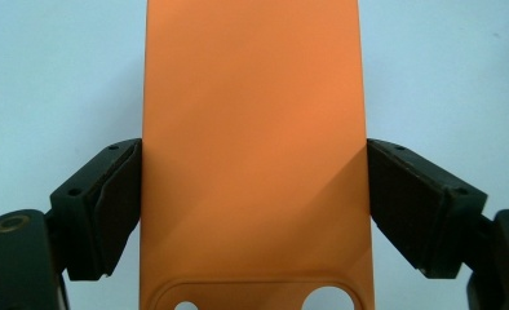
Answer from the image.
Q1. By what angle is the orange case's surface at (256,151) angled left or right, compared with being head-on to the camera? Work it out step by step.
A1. Normal (right, down, forward): [0.10, -0.08, -0.99]
Result: 6° right.

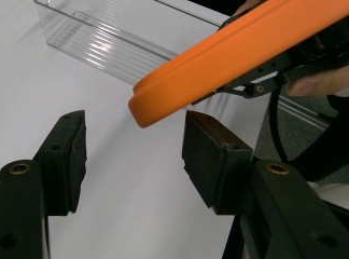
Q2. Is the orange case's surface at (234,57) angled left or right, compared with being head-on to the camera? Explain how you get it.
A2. Normal (right, down, forward): [0.09, 0.20, -0.98]
Result: Right.

